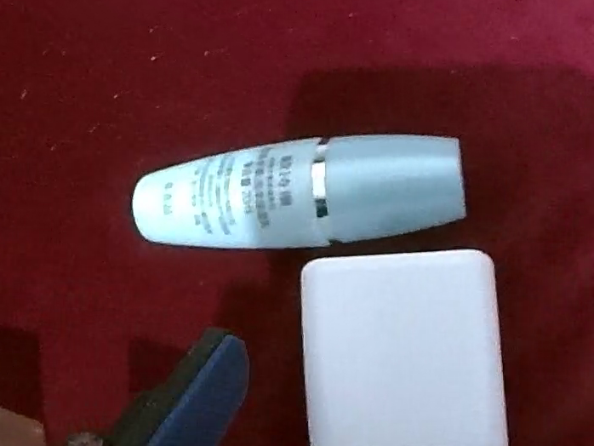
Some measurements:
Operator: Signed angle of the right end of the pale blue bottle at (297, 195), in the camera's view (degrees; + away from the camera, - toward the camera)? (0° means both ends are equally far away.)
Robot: -21
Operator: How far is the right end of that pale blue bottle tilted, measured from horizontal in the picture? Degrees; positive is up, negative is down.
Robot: 6
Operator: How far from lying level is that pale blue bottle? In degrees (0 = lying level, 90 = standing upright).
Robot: 3 deg
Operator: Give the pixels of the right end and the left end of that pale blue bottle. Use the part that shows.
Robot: (464, 179) and (132, 211)
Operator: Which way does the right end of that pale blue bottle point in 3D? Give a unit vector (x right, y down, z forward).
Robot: x=0.94, y=-0.08, z=-0.33
